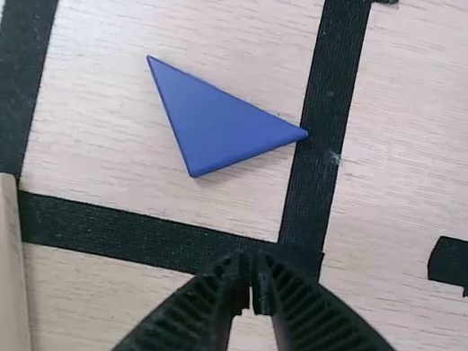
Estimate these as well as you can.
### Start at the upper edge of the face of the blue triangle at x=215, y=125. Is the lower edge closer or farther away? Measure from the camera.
closer

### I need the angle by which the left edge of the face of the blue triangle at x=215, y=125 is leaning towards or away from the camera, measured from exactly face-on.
away by 6°

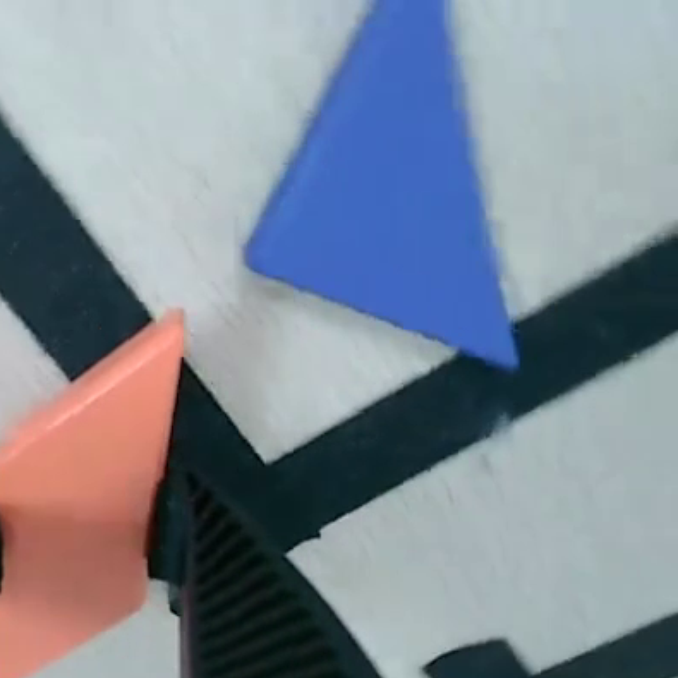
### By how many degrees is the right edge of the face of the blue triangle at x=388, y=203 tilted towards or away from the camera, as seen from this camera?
away by 15°

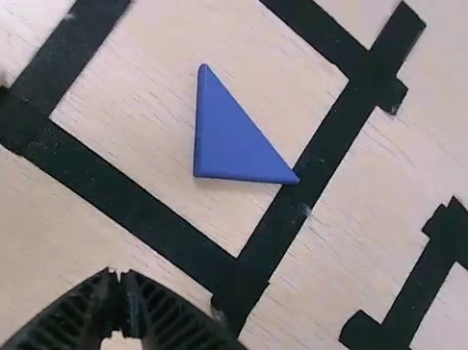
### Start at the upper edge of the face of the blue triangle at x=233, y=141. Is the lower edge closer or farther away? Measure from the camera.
closer

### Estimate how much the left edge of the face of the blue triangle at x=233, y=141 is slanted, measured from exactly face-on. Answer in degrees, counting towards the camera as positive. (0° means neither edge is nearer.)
22

